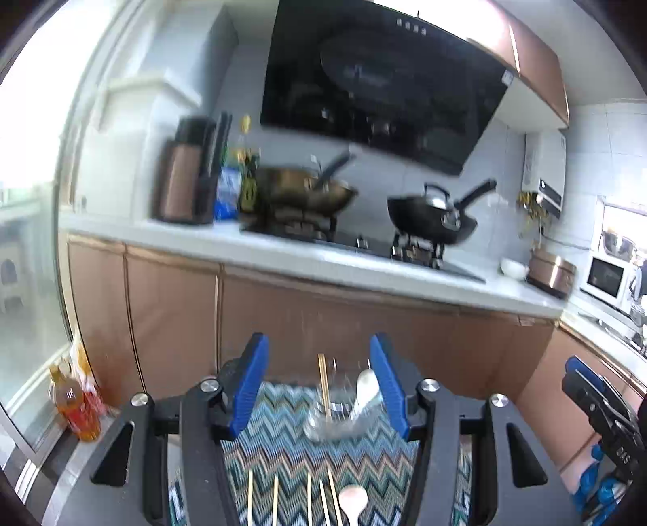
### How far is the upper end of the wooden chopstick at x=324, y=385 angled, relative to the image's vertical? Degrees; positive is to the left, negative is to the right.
6

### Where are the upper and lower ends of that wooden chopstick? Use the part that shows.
x=321, y=353 and x=328, y=417

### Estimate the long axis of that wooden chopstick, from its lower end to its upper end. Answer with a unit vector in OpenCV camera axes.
[-0.10, -0.98, 0.14]

